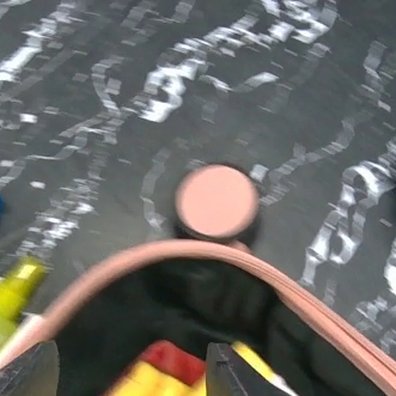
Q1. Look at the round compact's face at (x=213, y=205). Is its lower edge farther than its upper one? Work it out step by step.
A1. Normal (right, down, forward): [-0.13, -0.36, -0.92]
Result: No

